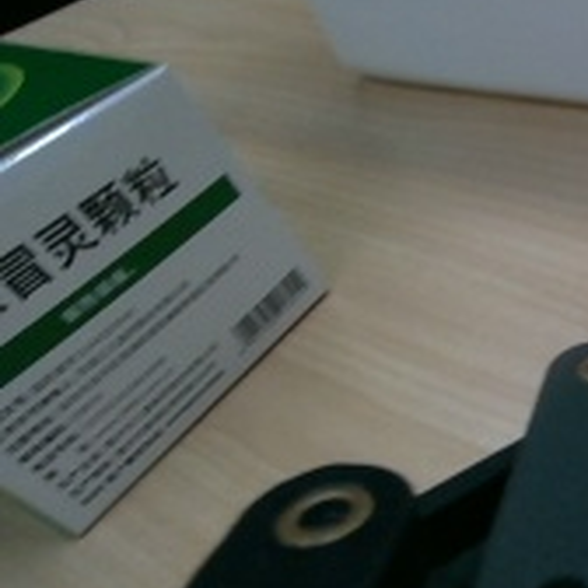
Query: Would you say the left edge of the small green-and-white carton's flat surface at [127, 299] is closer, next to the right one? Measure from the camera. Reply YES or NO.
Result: YES
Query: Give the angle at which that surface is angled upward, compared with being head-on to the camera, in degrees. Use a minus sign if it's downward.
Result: -16
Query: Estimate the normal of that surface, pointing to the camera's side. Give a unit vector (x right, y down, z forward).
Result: [0.64, 0.22, -0.74]
